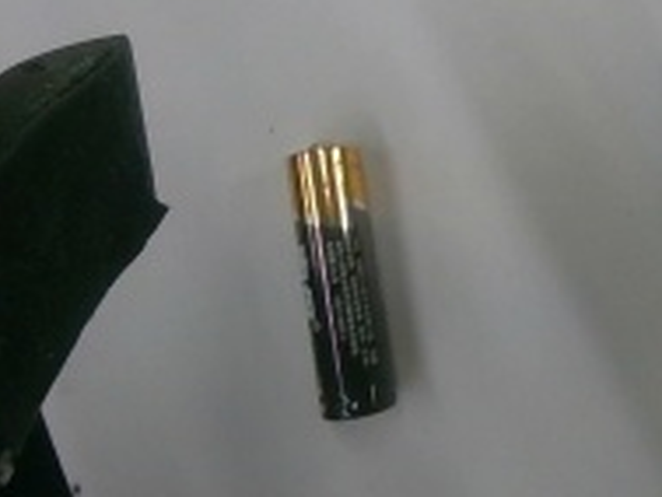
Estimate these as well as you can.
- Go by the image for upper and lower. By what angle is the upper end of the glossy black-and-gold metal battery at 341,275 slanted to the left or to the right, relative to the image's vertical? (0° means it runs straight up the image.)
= 9° left
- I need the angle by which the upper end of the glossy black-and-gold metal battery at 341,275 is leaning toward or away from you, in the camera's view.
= 5° toward
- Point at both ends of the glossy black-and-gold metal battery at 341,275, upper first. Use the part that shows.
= 320,144 and 363,416
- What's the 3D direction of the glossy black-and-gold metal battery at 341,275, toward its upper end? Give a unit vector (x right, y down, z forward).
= [-0.17, -0.98, -0.05]
